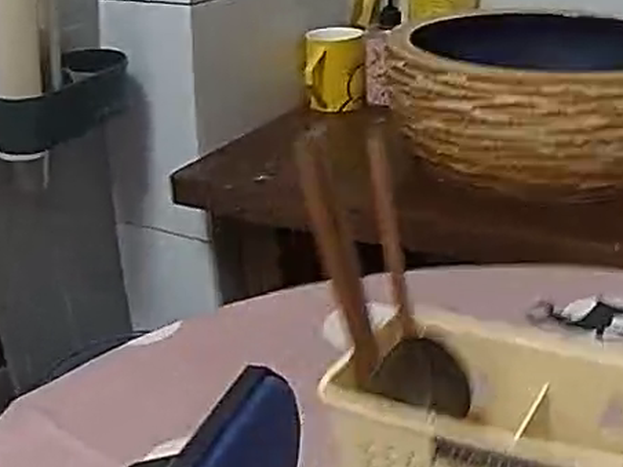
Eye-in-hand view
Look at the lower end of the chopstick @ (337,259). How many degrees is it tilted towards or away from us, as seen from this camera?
15 deg away
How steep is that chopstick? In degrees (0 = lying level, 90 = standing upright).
74 deg
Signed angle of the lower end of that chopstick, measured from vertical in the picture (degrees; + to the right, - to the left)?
17
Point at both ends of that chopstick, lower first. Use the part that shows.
(377,382) and (302,135)
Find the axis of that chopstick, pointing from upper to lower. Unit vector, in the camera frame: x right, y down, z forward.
[0.28, 0.93, 0.22]
